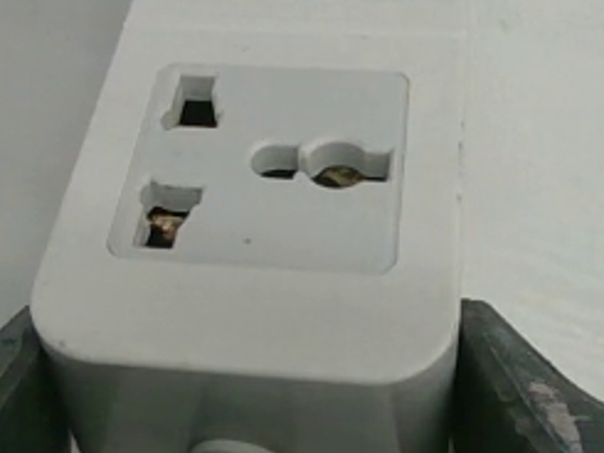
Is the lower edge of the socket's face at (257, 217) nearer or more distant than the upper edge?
Nearer.

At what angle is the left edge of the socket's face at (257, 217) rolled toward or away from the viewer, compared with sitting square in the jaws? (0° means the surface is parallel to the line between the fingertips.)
4° away.

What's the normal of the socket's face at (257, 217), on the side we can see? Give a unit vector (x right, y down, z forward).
x=-0.05, y=-0.63, z=-0.78

